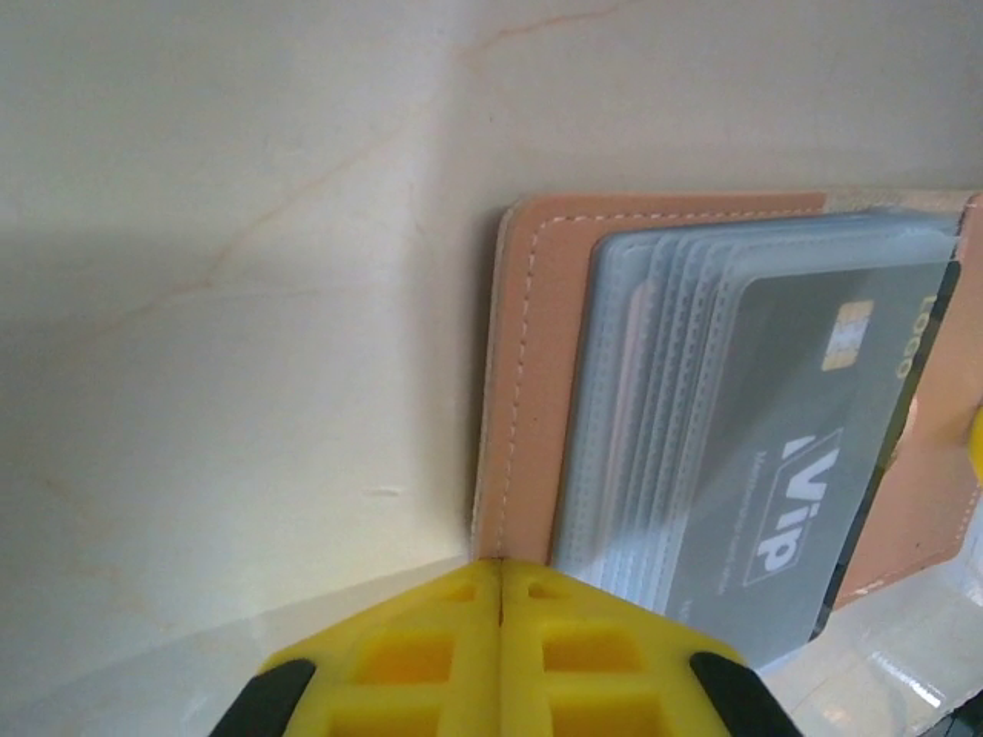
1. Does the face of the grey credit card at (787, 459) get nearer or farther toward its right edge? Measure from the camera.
farther
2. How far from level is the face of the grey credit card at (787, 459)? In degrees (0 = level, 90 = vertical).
3°
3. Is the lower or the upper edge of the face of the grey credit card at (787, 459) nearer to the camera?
upper
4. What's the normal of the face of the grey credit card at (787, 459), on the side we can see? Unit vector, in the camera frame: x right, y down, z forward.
[0.43, 0.38, -0.82]
